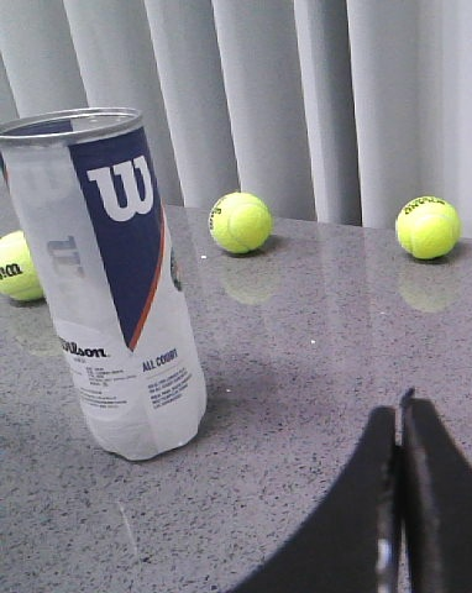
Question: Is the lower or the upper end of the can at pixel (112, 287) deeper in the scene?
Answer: the lower end

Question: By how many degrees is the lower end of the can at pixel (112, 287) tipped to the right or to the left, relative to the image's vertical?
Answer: to the right by 16 degrees

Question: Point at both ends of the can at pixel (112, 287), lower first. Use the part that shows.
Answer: (159, 454) and (61, 111)

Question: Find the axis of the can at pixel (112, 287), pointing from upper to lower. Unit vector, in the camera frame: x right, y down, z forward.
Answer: [0.14, 0.84, 0.52]

